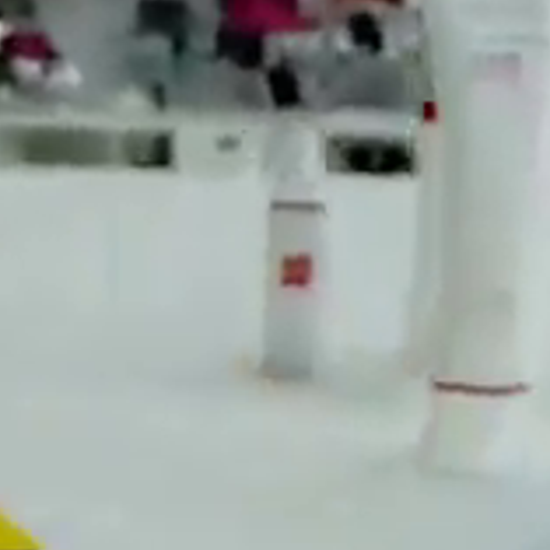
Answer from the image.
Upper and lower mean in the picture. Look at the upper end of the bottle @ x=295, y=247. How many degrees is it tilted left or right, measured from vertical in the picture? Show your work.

Ends: upper x=294, y=117; lower x=287, y=377
Result: right by 2 deg

